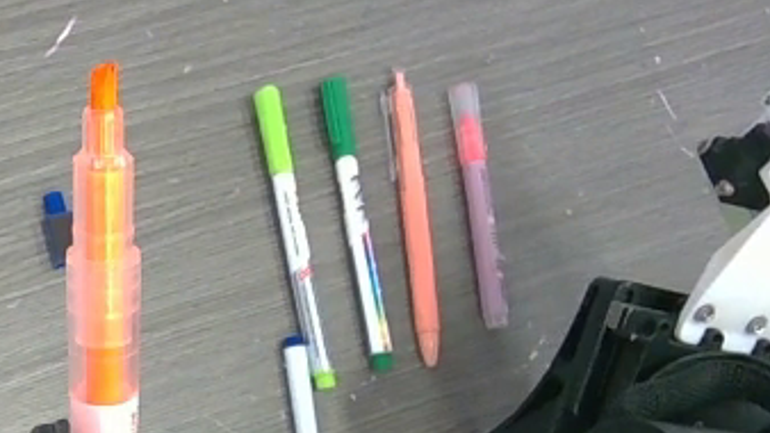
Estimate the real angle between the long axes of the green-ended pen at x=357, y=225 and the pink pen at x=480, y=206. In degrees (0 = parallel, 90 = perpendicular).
4°
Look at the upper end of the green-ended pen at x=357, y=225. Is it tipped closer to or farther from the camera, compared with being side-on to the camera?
farther
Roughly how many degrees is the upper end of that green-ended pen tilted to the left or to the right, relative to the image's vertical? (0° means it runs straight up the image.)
10° left
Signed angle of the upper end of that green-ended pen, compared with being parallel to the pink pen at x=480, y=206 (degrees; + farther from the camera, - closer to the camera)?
-2
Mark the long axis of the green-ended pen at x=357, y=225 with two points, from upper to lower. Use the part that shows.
x=330, y=78 and x=383, y=370
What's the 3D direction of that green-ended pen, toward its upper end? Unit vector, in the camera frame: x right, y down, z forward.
[-0.19, -0.95, 0.24]
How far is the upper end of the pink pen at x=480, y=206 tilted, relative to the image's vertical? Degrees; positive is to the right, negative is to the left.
-8
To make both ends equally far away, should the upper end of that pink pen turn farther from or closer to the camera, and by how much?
turn it 16° closer to the camera
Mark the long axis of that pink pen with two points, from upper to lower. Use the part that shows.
x=461, y=83 and x=498, y=327
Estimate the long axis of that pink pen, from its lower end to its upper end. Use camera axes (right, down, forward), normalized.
[-0.13, -0.95, 0.28]
